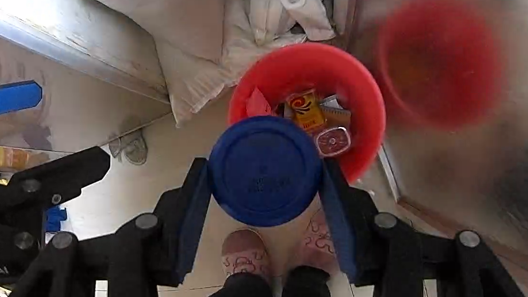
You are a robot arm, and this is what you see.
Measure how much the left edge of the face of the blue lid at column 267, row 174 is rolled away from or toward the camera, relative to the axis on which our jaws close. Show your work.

Normal (right, down, forward): [-0.04, -0.09, -1.00]
Line between the fingertips: [1.00, 0.00, 0.00]
Result: away from the camera by 2°

